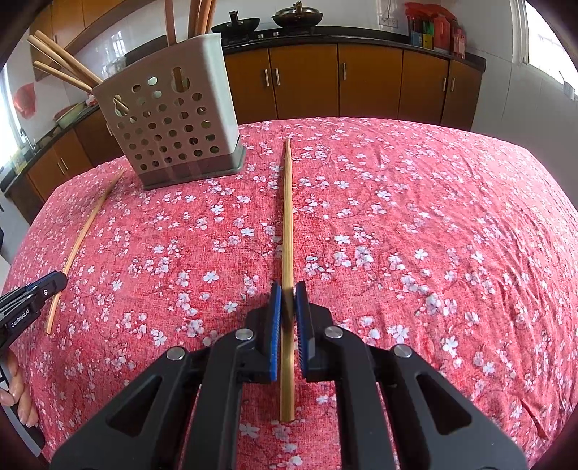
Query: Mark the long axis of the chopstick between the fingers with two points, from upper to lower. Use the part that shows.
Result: x=288, y=138 and x=287, y=422
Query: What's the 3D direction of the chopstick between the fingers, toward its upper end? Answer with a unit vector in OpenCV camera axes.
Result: [0.00, -0.77, 0.63]
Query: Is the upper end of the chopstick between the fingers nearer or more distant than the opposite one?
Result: More distant.
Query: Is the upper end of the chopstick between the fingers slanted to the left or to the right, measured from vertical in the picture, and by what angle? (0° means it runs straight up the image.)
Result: 0°.
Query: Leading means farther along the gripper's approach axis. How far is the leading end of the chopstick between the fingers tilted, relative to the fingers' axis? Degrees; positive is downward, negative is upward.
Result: -36
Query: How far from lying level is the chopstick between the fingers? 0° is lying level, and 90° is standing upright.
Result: 1°.
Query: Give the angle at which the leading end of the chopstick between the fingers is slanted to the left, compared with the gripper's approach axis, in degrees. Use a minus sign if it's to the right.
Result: 0
